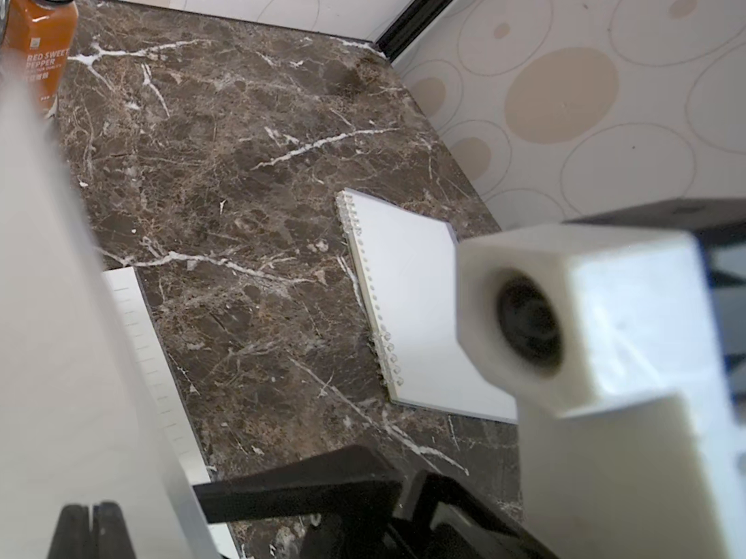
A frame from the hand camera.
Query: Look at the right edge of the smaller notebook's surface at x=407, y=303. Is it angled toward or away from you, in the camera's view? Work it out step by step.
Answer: Normal (right, down, forward): x=0.71, y=-0.44, z=-0.54
Result: Away from me
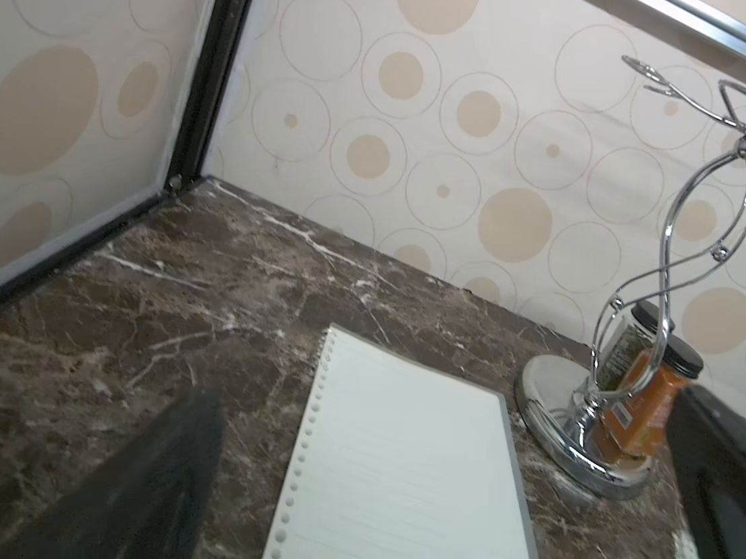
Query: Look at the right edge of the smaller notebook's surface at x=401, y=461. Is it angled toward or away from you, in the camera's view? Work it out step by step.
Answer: Normal (right, down, forward): x=0.40, y=-0.75, z=-0.53
Result: Away from me
